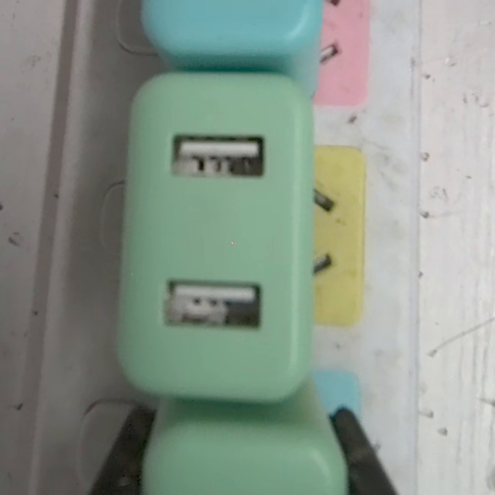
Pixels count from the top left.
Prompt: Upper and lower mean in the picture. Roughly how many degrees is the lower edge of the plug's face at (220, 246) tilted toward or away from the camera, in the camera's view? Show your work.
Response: Normal (right, down, forward): (-0.08, 0.05, -1.00)
Result: Away from the camera by 3°.

